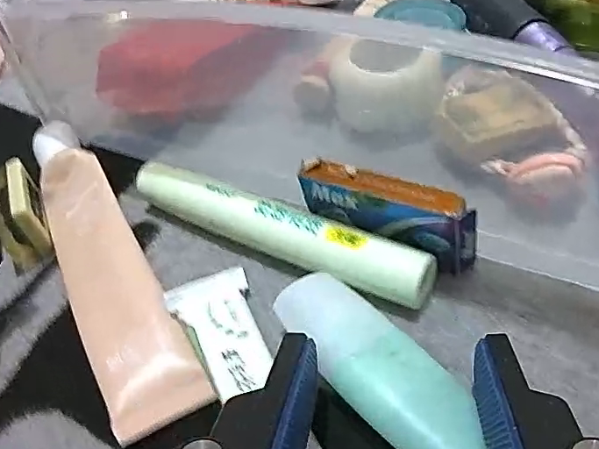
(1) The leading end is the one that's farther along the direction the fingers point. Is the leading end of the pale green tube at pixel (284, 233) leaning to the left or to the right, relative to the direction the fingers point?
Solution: left
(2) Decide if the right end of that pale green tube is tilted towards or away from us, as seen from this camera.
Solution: towards
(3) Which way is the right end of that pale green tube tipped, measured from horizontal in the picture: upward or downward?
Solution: down
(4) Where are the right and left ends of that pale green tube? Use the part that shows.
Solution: (433, 289) and (136, 174)
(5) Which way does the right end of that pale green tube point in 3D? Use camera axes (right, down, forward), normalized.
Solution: [0.83, 0.30, -0.47]
